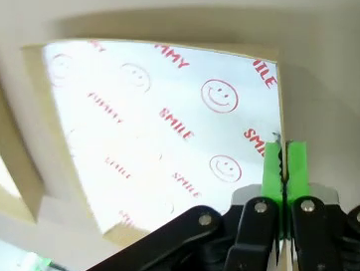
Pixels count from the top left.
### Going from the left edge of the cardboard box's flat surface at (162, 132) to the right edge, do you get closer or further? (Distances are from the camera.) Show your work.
Normal (right, down, forward): x=-0.36, y=0.60, z=-0.71
Result: Closer.

